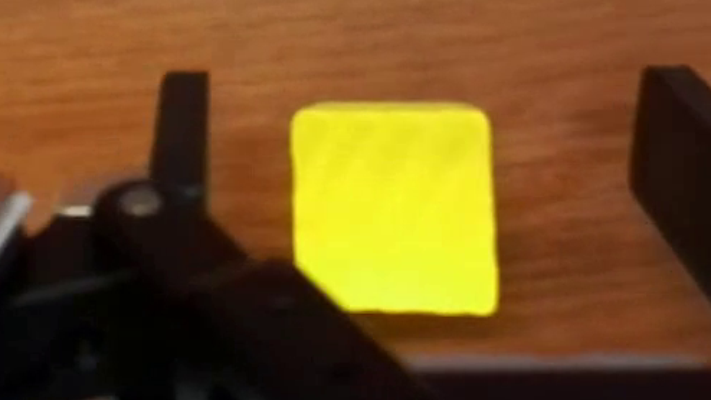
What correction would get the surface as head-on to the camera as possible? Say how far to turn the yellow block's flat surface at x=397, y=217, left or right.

turn it 1° right

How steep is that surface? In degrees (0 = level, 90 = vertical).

6°

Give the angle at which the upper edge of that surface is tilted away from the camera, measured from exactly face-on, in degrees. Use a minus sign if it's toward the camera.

-4

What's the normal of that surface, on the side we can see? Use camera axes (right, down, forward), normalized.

(-0.06, 0.05, -1.00)

